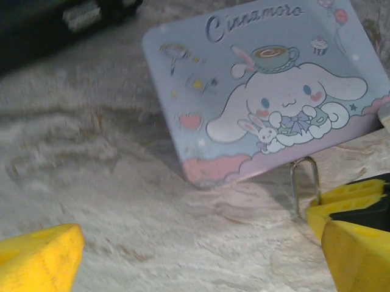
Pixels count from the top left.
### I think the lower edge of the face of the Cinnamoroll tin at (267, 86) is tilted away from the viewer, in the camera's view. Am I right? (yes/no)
no

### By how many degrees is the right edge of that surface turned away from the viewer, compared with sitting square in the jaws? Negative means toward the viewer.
4

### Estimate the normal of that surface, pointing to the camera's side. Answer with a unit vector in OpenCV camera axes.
[0.04, -0.19, -0.98]

